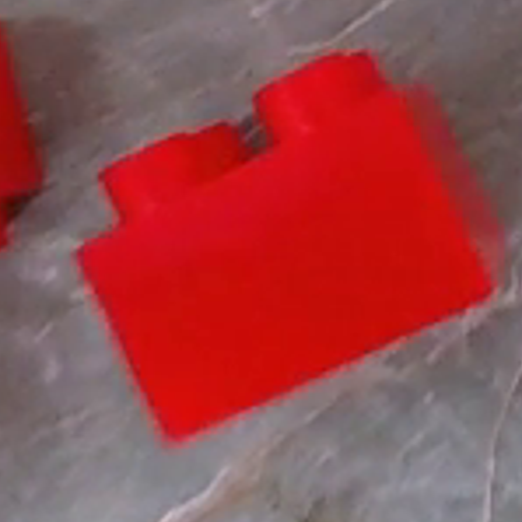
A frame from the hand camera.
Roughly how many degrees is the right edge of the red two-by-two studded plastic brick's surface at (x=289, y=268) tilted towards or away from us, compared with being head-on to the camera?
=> 10 degrees towards us
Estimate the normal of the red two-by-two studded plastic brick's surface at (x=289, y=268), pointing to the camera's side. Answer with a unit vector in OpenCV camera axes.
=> (-0.19, 0.15, -0.97)
